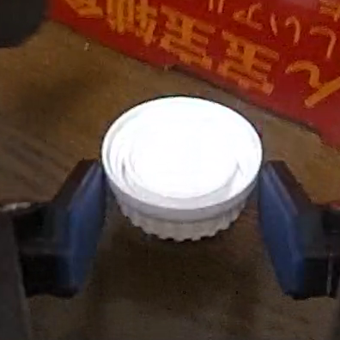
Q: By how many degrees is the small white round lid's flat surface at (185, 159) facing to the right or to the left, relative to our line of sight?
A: 0 degrees
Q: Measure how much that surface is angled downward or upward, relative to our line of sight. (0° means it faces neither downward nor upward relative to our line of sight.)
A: 30 degrees upward
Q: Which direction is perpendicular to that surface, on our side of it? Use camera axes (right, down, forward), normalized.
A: (-0.02, -0.49, -0.87)
